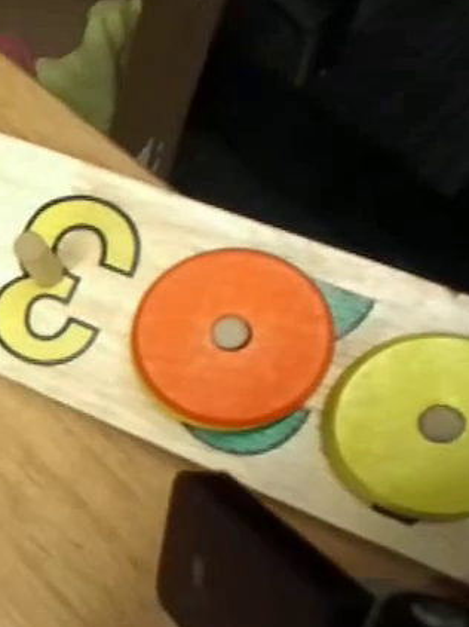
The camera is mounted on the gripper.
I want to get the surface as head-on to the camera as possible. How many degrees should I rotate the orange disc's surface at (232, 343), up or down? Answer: turn it 6 deg down
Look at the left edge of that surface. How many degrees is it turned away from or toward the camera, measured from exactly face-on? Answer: 1 deg toward
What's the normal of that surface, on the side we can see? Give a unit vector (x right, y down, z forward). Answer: (0.02, -0.14, -0.99)
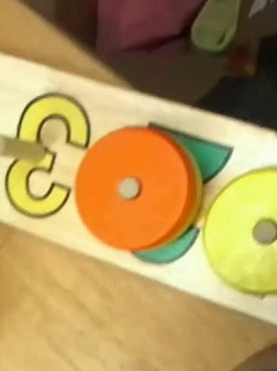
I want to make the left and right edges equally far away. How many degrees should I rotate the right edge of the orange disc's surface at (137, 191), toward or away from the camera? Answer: turn it 16 deg away from the camera
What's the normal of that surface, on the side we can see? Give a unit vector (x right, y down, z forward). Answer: (-0.28, -0.02, -0.96)
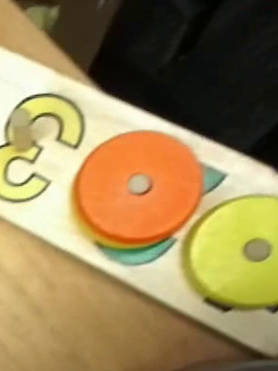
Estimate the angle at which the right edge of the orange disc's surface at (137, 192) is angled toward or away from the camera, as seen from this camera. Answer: 6 deg away
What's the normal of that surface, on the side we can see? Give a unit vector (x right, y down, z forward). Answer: (0.11, -0.17, -0.98)
